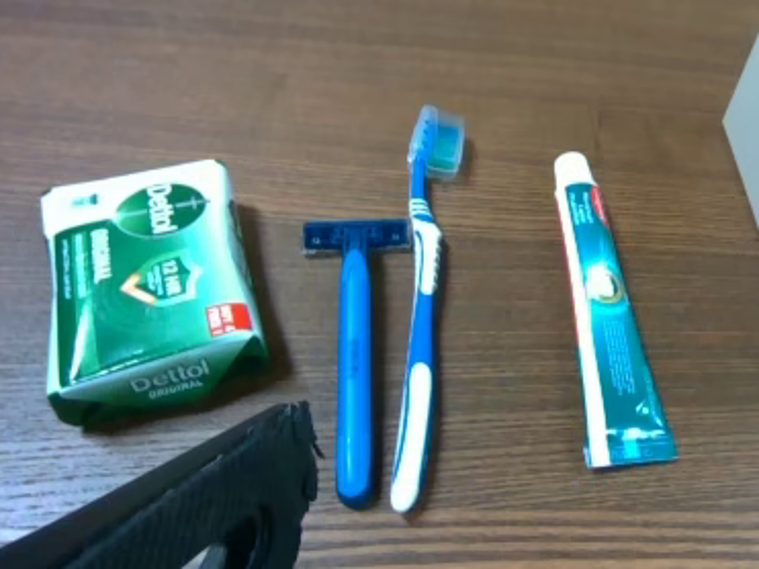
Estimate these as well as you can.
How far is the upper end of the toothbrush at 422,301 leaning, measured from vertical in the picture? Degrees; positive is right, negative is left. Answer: 3
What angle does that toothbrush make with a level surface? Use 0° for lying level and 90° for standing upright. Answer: 0°.
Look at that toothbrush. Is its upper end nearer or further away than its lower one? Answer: Further away.
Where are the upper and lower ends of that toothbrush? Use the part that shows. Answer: 432,107 and 412,512
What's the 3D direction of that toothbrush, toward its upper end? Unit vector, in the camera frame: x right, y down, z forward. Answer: x=0.06, y=-0.80, z=0.59
